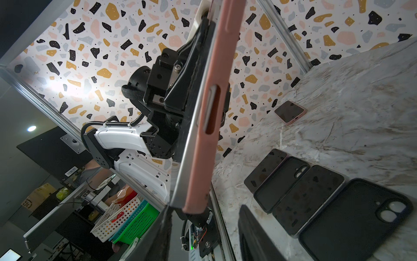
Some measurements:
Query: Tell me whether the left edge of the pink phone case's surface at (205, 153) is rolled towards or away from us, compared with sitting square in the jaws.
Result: Towards.
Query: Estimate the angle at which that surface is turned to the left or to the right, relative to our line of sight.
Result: 18° right.
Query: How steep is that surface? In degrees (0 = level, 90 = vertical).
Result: 85°.
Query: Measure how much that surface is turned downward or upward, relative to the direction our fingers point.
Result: 21° up.
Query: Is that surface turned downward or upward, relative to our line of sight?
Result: Down.
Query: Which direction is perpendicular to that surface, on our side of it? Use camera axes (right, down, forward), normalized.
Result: (0.32, 0.10, -0.94)
